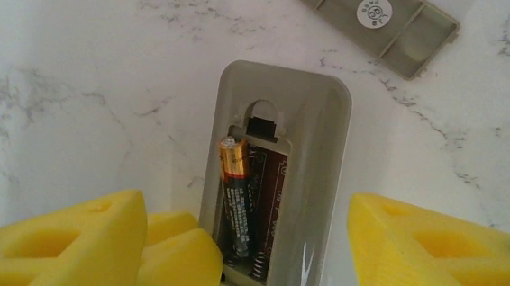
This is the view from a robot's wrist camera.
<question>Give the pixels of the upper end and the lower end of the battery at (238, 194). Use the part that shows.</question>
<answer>(230, 136) and (247, 258)</answer>
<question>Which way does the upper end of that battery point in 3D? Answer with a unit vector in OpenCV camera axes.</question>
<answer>[-0.13, -0.95, -0.30]</answer>
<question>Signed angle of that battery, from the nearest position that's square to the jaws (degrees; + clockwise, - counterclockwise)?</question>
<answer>-8</answer>
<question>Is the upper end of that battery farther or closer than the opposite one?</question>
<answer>Closer.</answer>
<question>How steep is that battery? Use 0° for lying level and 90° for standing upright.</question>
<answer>11°.</answer>
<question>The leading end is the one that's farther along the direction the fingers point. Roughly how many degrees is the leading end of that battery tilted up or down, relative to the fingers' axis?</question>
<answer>72° up.</answer>
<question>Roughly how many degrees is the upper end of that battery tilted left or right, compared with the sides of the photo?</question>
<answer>8° left.</answer>
